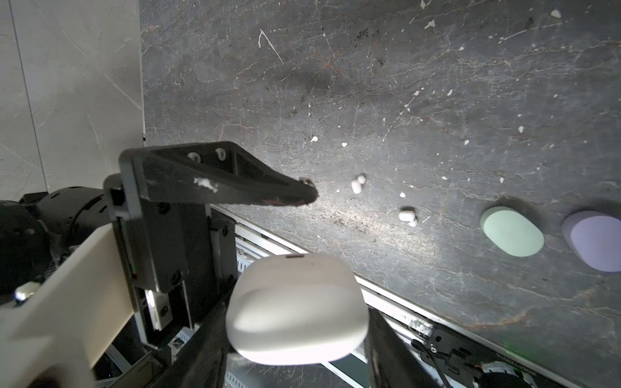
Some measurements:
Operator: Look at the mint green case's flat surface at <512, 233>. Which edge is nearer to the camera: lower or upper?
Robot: Upper.
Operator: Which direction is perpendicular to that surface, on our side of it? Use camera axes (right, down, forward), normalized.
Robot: x=-0.41, y=0.22, z=-0.88
